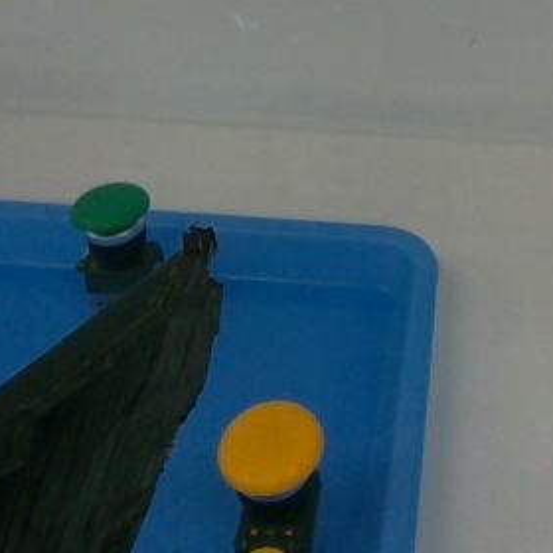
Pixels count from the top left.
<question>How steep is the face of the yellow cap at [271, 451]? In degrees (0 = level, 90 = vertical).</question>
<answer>5 degrees</answer>
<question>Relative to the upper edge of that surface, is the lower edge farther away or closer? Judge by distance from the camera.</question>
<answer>Closer</answer>
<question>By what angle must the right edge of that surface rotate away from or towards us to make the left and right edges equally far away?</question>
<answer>Turn it 7 degrees away from us</answer>
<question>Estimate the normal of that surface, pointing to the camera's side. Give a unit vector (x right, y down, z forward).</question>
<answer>x=-0.09, y=-0.67, z=-0.73</answer>
